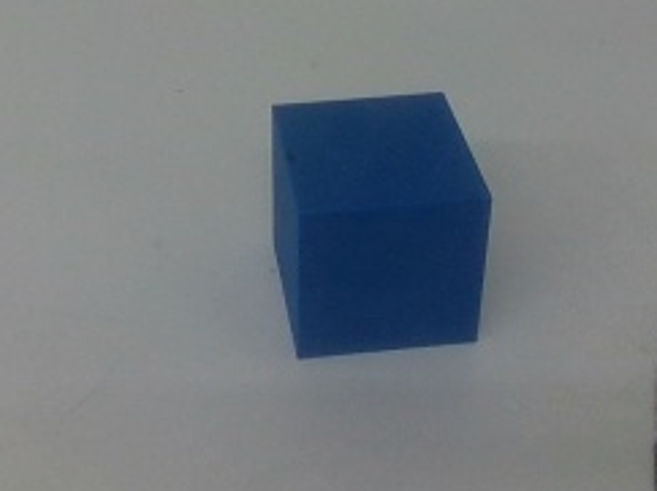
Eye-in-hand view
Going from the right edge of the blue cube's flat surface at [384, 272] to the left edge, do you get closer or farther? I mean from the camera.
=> closer
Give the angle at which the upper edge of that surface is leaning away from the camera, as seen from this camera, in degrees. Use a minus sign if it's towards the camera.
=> -45
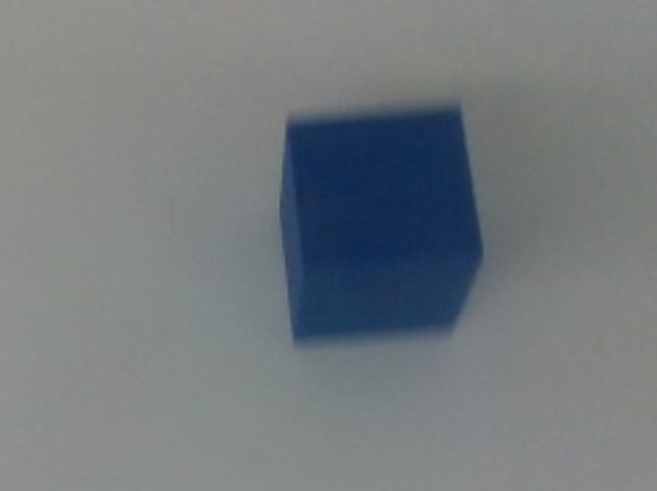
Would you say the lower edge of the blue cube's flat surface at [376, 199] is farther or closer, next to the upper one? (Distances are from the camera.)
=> closer
